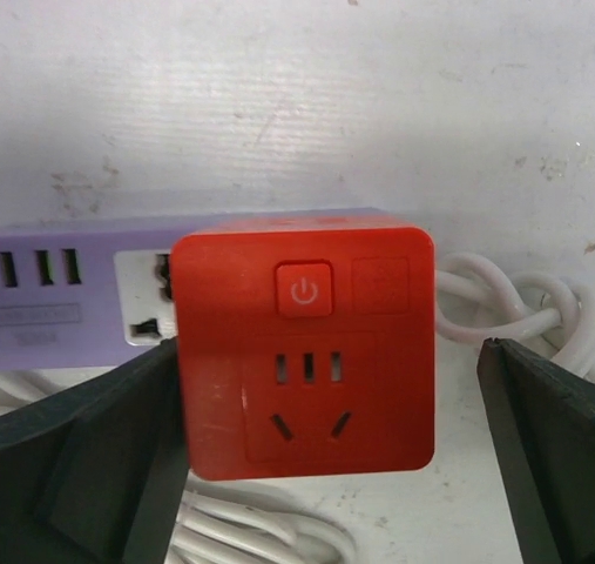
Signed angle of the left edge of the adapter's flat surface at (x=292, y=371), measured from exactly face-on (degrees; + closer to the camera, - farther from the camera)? -4
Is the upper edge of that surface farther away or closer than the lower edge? closer
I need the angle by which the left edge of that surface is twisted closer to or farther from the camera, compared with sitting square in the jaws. 3° closer
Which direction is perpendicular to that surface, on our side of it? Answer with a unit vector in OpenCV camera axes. [-0.06, 0.16, -0.98]
